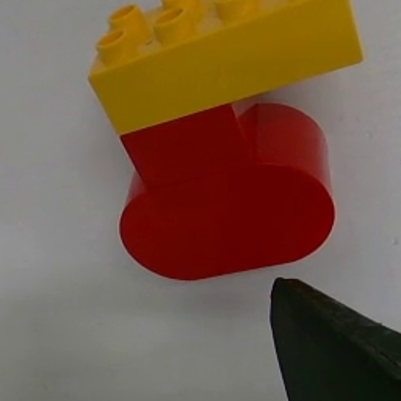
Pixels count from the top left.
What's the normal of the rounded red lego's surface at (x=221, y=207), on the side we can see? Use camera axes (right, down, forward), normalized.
x=-0.10, y=0.60, z=-0.80
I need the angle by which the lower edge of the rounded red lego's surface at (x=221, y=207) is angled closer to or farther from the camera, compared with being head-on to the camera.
Farther from the camera by 37 degrees
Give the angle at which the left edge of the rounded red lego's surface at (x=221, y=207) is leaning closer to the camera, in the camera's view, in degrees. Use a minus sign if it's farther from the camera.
-5
